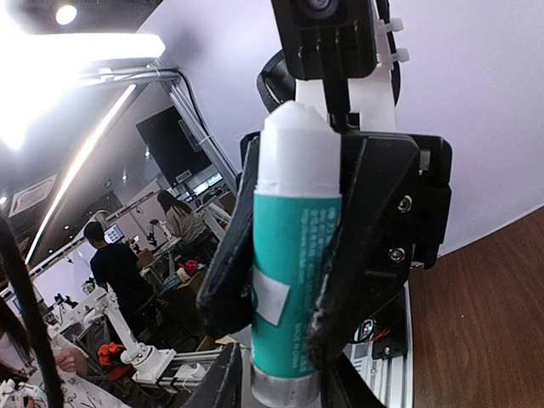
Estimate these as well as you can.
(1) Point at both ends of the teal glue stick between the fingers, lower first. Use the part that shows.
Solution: (273,406) and (304,102)
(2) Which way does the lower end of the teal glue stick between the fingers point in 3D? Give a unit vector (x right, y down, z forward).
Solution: x=-0.09, y=0.99, z=0.08
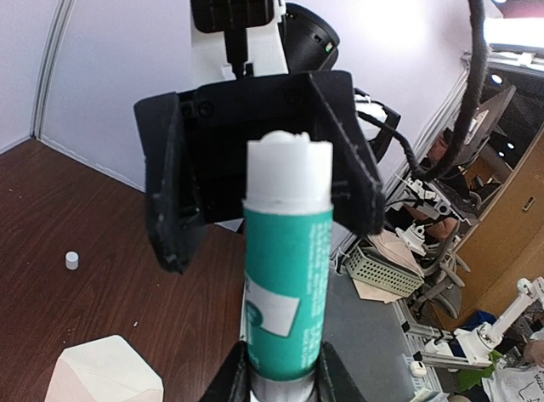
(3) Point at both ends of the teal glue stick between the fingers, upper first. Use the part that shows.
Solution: (288,131) and (282,385)
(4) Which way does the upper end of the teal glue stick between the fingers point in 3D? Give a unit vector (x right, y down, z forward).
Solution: x=0.01, y=-0.98, z=-0.19
